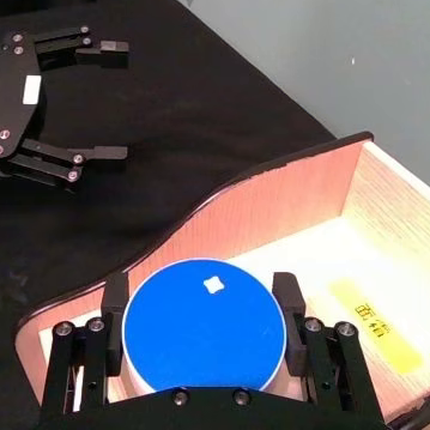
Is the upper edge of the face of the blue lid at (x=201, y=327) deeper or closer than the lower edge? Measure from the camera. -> Deeper.
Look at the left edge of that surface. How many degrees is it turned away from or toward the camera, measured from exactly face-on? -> 0°.
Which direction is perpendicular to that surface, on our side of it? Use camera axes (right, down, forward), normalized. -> [0.02, -0.73, -0.69]
